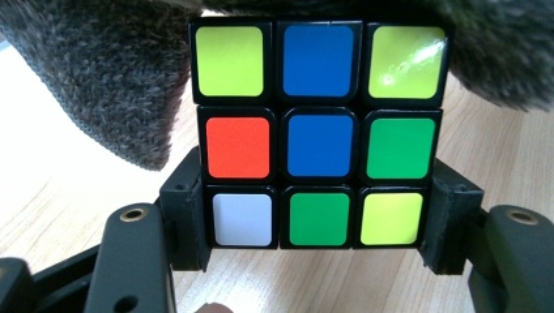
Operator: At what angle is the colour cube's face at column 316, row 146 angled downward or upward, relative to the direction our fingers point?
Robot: 0 degrees
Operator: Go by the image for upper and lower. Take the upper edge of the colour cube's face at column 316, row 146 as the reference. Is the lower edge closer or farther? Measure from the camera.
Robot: farther
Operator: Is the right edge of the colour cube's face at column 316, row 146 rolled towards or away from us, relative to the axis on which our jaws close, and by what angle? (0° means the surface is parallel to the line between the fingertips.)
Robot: towards by 2 degrees
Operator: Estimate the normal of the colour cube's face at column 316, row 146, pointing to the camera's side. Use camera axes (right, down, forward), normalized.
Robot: [-0.03, 0.33, -0.95]
